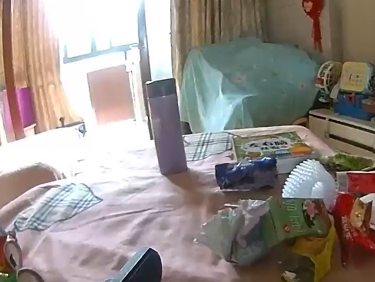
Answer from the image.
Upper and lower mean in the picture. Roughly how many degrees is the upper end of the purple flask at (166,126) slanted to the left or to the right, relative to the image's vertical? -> left by 8 deg
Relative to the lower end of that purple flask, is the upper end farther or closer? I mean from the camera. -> closer
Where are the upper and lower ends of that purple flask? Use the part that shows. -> (160,79) and (174,173)
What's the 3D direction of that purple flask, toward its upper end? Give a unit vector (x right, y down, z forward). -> x=-0.15, y=-0.97, z=-0.20
